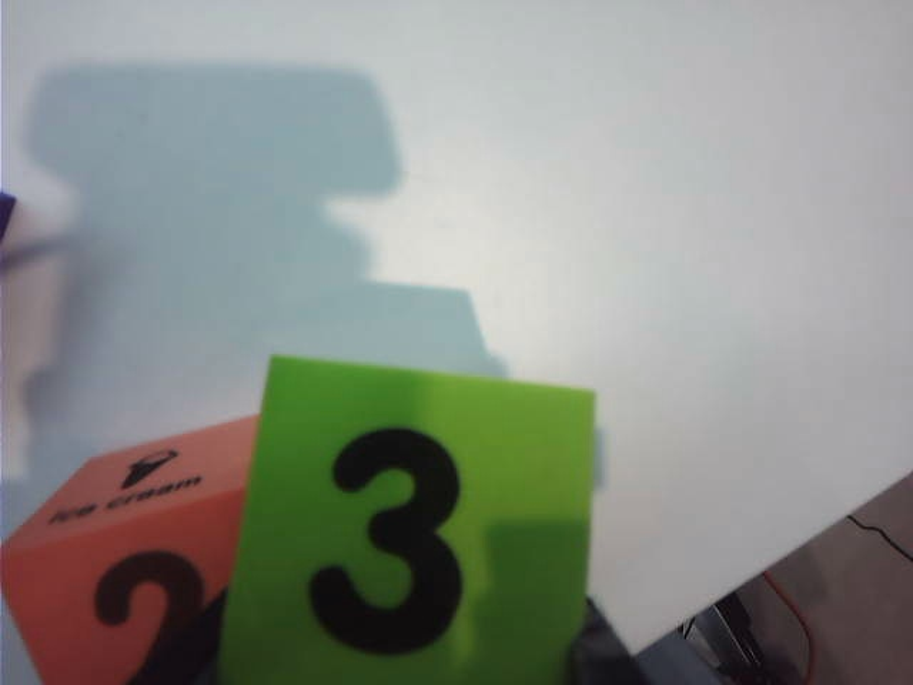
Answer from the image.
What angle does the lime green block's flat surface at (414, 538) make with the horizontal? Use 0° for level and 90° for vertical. 29 deg
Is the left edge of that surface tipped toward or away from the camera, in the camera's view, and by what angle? Toward the camera by 1 deg
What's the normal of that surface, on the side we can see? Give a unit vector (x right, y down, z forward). x=0.07, y=-0.30, z=-0.95
